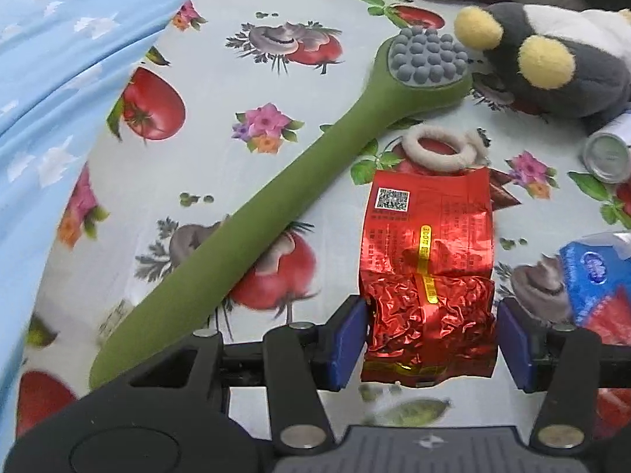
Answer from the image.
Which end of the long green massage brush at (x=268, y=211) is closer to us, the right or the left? the left end
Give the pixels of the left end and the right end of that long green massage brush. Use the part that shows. (x=99, y=394) and (x=460, y=43)
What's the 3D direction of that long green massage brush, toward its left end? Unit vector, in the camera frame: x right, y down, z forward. x=-0.59, y=0.64, z=-0.49
